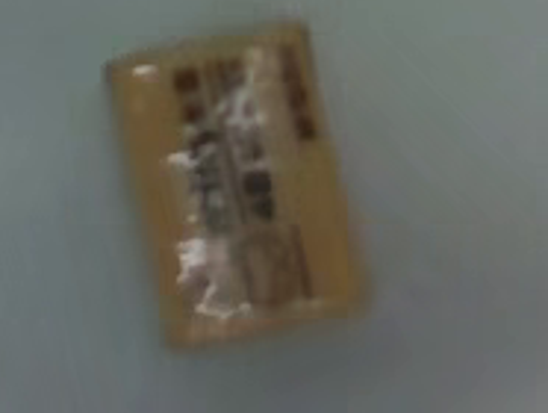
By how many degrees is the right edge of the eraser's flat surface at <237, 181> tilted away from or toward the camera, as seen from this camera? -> 2 degrees away
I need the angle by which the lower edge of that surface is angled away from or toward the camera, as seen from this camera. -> 1 degree away
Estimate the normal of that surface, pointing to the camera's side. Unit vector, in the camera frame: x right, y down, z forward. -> (0.06, 0.03, -1.00)
